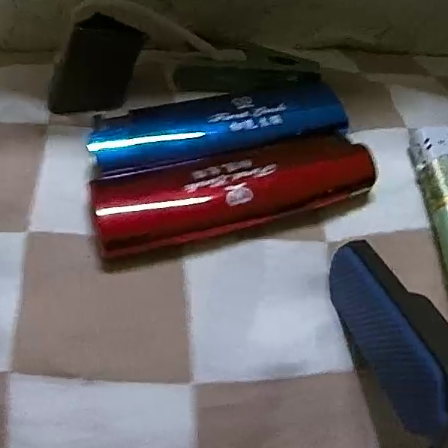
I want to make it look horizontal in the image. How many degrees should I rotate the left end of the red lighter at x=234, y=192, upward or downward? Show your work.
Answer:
Ends: left x=94, y=225; right x=371, y=153
Result: turn it 15° up
